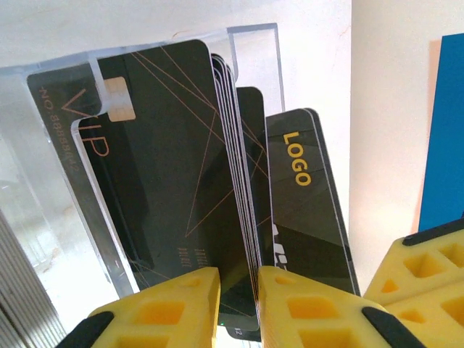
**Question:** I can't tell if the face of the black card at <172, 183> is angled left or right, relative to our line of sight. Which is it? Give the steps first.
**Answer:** Normal (right, down, forward): [-0.29, 0.41, -0.87]
Result: left

